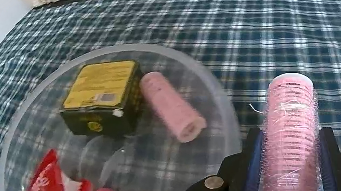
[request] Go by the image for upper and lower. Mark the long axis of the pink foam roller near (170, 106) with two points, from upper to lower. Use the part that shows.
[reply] (145, 74) and (196, 136)
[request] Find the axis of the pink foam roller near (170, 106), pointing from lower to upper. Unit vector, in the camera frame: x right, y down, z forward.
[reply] x=-0.52, y=-0.58, z=0.63
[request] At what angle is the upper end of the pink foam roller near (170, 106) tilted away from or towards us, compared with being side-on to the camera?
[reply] Away by 38°.
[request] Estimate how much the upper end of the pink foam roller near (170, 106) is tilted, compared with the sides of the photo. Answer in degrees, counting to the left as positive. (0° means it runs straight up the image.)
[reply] 40
